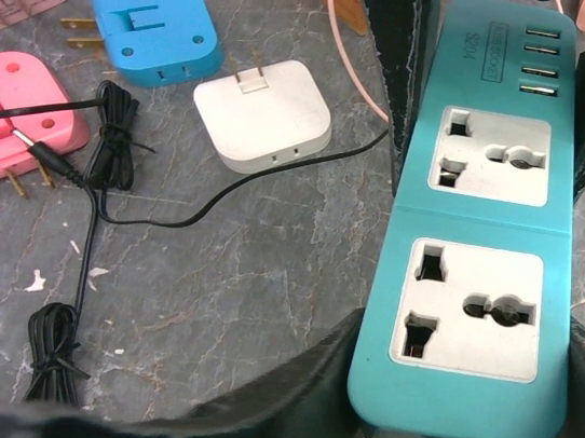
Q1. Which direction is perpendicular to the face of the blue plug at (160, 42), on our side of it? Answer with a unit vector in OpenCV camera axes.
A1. (-0.12, -0.35, -0.93)

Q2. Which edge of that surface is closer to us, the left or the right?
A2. Right.

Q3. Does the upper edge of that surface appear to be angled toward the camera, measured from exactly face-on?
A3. No.

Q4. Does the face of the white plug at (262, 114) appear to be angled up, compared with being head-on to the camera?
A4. Yes.

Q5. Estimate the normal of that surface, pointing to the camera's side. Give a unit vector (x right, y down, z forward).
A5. (-0.09, -0.35, -0.93)

